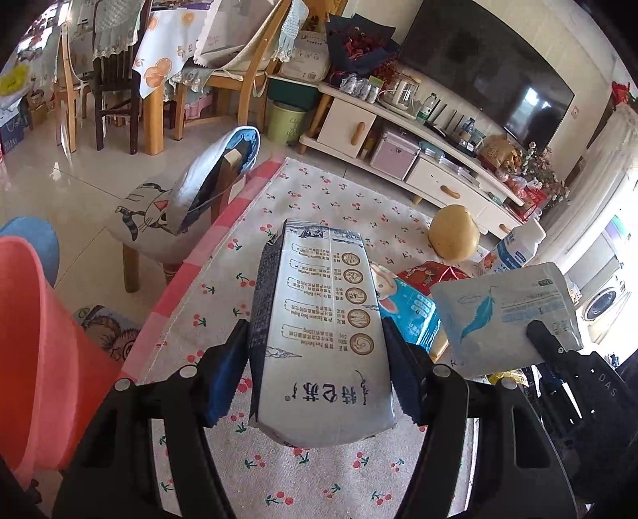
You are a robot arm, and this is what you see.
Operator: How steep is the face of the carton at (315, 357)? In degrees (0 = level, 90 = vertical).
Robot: 6°
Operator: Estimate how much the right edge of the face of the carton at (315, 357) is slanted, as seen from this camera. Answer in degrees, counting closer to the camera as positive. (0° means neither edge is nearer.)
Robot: -14
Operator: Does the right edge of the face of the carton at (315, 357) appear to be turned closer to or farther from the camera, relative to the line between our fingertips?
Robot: farther from the camera
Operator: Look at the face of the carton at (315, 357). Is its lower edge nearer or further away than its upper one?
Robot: nearer
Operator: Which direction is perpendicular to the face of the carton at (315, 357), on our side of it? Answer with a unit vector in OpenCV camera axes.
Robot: (0.23, -0.69, -0.68)
